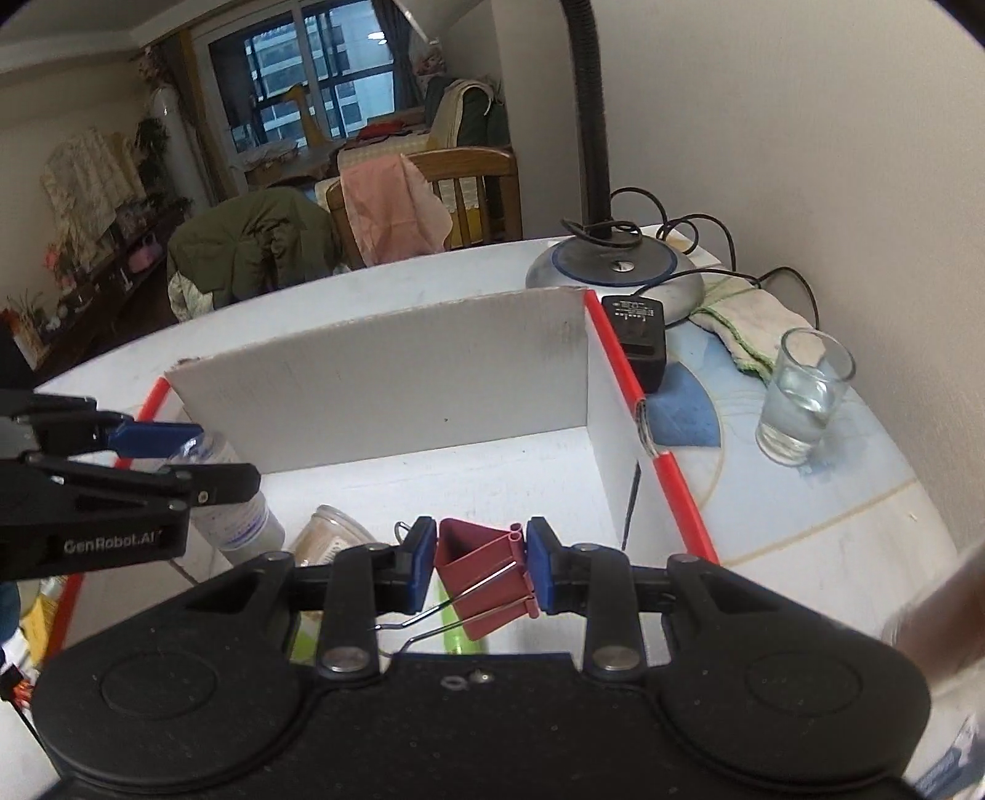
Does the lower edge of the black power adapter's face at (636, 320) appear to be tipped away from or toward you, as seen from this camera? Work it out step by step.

Normal (right, down, forward): (-0.12, -0.72, -0.69)
Result: Toward me

